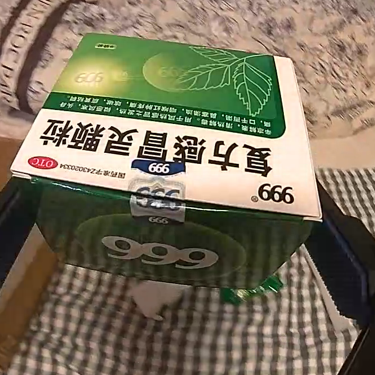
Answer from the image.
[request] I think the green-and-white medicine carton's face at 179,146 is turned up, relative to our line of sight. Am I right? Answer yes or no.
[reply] yes
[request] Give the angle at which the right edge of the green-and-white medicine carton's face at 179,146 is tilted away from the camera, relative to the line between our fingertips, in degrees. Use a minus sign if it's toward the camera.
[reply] 1
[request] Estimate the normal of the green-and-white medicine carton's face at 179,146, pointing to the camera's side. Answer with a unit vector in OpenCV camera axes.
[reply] (0.08, -0.50, -0.86)
